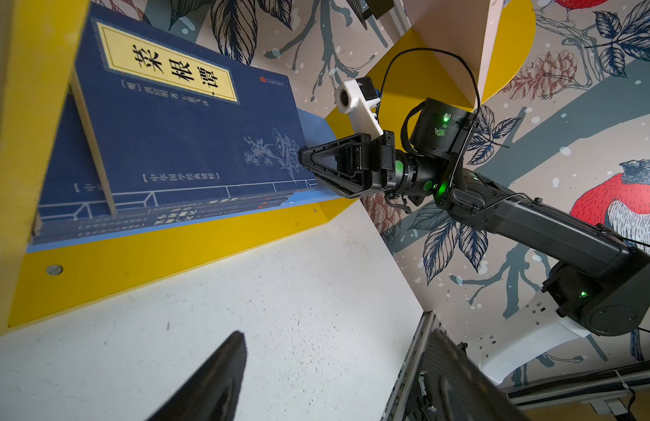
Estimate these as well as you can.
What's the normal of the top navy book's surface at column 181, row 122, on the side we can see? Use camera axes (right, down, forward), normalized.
x=0.76, y=-0.26, z=-0.59

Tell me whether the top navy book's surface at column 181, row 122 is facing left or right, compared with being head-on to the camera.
right

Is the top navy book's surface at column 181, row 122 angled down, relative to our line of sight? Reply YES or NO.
NO

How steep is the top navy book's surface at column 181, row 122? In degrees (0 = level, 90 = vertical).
17°

